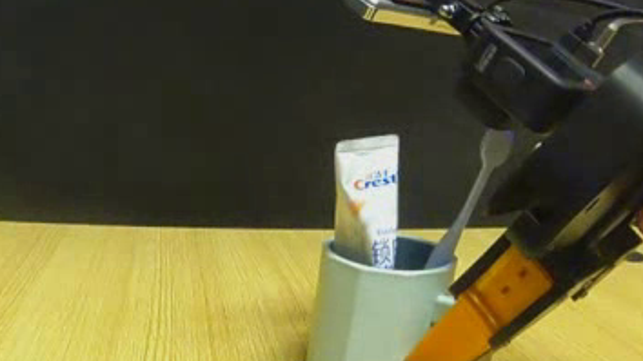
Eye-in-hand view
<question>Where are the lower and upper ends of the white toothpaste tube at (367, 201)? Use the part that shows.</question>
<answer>(365, 267) and (366, 135)</answer>
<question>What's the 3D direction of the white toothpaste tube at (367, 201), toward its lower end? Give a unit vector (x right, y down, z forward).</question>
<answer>x=0.02, y=0.97, z=0.23</answer>
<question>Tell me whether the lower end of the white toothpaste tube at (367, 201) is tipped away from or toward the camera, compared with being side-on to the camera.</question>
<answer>Away.</answer>
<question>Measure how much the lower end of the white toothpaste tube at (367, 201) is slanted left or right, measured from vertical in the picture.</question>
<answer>Left by 1°.</answer>
